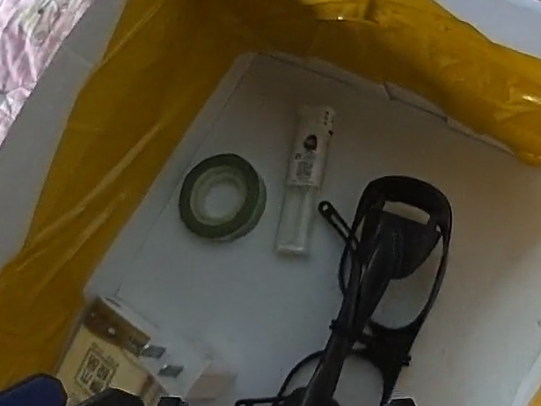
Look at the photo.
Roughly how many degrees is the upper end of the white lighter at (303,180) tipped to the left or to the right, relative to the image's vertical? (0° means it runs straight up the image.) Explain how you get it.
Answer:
Ends: upper (319,104); lower (288,256)
Result: Right by 12 degrees.
